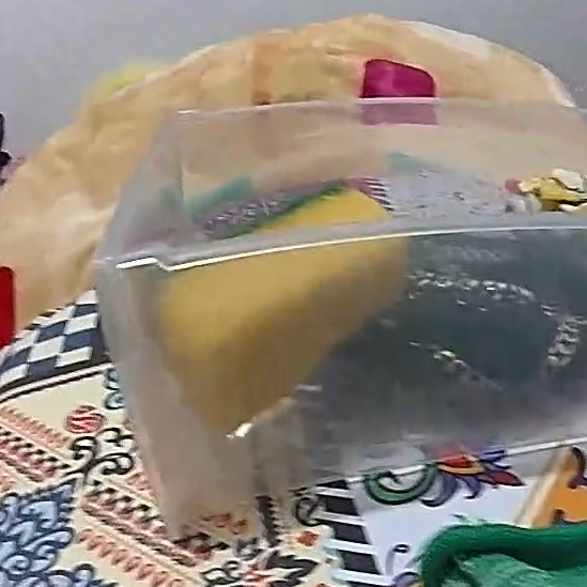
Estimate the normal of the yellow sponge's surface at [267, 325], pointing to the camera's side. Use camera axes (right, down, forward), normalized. x=0.16, y=0.51, z=-0.84
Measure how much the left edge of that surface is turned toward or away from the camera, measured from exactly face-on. toward by 9°
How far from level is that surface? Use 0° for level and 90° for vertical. 84°
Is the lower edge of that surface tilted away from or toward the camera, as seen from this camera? away
